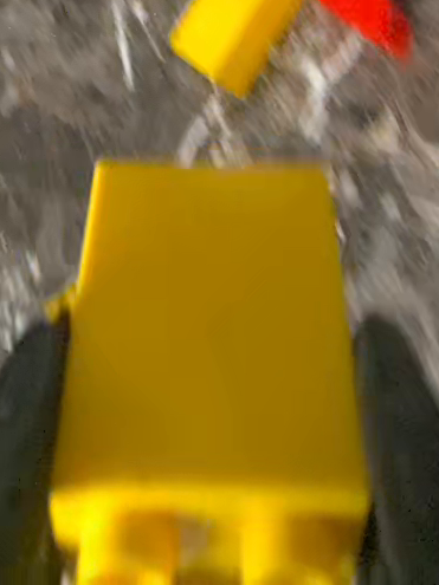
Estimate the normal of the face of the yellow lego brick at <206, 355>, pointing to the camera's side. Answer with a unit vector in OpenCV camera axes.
[0.02, -0.55, -0.83]

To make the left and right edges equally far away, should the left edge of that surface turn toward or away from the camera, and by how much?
turn it 1° away from the camera

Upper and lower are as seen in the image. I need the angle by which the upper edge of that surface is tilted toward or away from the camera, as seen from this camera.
30° away

